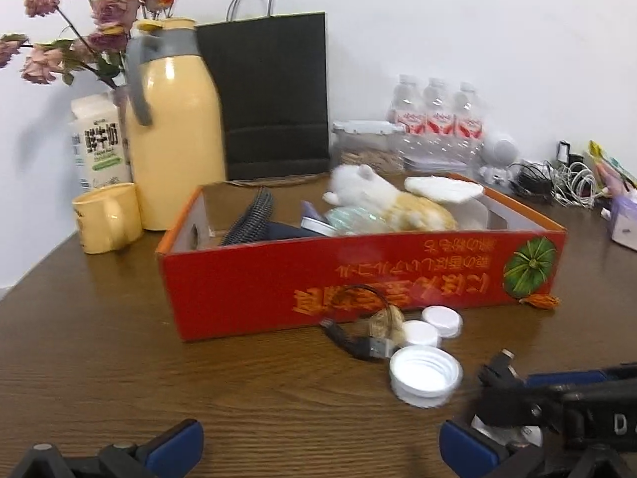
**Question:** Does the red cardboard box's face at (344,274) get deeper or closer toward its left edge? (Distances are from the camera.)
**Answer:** closer

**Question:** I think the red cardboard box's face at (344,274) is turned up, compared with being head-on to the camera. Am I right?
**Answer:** nope

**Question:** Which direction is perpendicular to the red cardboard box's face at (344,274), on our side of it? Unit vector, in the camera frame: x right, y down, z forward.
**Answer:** (0.17, 0.39, -0.91)

